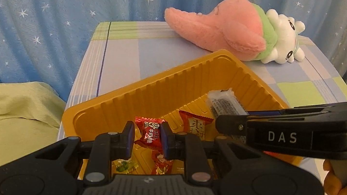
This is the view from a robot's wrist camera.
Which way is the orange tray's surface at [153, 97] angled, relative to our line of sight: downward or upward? down
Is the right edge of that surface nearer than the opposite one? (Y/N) N
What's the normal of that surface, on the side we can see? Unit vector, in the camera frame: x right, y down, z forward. (0.57, 0.49, -0.66)
